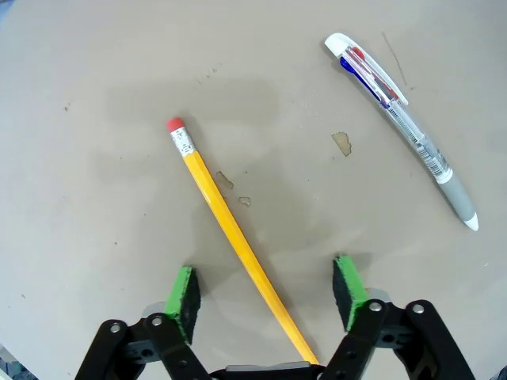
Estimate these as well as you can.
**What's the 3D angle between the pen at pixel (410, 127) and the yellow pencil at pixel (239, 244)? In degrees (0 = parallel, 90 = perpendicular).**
20°

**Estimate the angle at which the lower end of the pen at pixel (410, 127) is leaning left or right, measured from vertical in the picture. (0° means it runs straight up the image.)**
36° right

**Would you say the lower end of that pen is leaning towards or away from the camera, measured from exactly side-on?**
Away from the camera

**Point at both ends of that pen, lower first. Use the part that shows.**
(474, 231) and (330, 34)

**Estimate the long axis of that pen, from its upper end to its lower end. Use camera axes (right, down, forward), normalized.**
[0.72, 0.66, 0.20]

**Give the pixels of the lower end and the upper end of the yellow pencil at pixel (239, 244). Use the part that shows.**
(313, 365) and (171, 119)

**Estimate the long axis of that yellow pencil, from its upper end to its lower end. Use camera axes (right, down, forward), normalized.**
[0.44, 0.86, 0.27]

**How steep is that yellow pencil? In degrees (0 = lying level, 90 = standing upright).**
0°

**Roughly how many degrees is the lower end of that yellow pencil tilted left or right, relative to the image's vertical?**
30° right

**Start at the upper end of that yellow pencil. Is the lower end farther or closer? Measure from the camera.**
Farther

